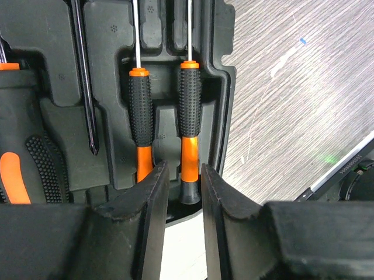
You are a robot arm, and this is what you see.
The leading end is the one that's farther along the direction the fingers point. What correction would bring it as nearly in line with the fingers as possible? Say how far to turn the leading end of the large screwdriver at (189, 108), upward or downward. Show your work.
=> Ends: upper (189, 0); lower (189, 204)
Axis, lower to upper (right, down, forward): [0.00, -0.95, -0.30]
Fingers: [0.01, -0.77, 0.64]
Result: turn it 57° down
